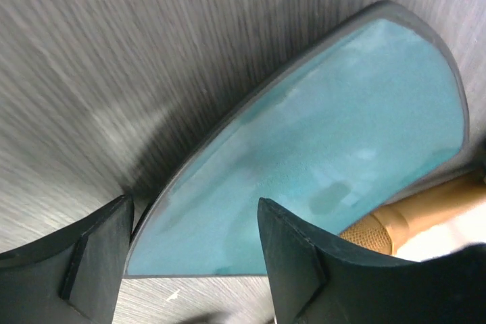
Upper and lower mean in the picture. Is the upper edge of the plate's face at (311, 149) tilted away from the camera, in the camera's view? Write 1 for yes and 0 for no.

0

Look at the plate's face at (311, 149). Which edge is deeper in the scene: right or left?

Right.

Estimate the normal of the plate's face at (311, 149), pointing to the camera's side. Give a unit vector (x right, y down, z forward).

(0.42, 0.66, -0.63)

